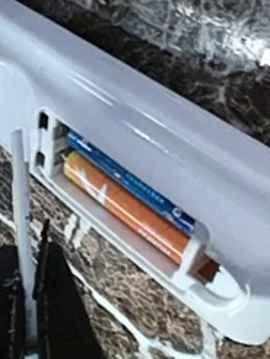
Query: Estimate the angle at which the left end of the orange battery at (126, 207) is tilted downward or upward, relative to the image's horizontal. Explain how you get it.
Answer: Ends: left (65, 159); right (188, 253)
Result: 37° upward.
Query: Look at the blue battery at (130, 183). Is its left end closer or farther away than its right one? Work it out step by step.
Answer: Ends: left (67, 135); right (194, 230)
Axis, right to left (right, down, forward): [-0.72, -0.54, 0.45]
Result: Farther away.
